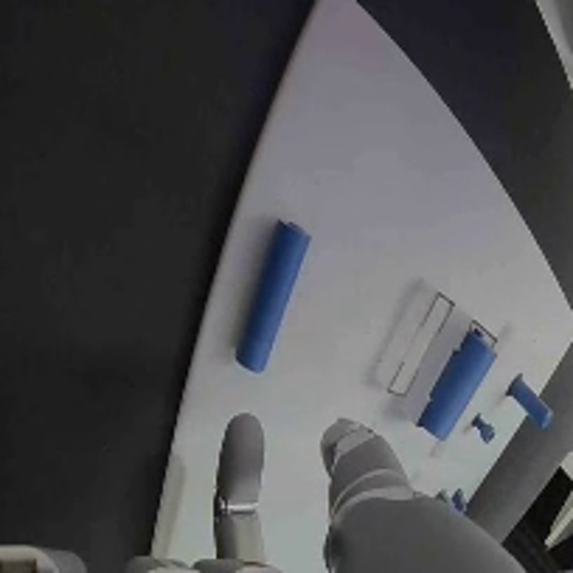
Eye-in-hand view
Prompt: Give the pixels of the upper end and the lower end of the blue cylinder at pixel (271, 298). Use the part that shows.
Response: (295, 226) and (249, 369)

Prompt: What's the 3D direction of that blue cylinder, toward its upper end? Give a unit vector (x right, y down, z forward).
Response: x=0.38, y=-0.91, z=-0.19

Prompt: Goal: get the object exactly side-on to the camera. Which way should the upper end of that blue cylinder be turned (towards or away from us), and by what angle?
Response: Turn it away from us by 13 deg

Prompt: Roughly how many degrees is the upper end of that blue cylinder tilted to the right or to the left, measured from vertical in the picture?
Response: Right by 18 deg

